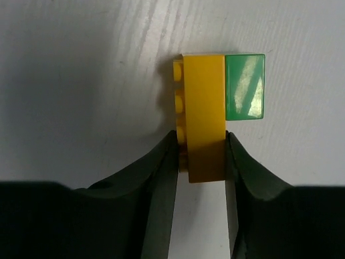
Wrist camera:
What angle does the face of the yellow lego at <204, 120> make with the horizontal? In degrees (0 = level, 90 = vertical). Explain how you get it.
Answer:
Normal (right, down, forward): x=-0.03, y=0.32, z=-0.95
Up: x=0.22, y=0.29, z=-0.93
Result: 15°.
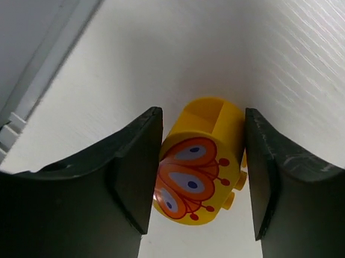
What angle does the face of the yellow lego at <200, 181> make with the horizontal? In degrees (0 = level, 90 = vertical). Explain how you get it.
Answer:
Normal (right, down, forward): x=-0.30, y=0.50, z=-0.82
Up: x=-0.34, y=0.55, z=-0.76
Result: 5°.
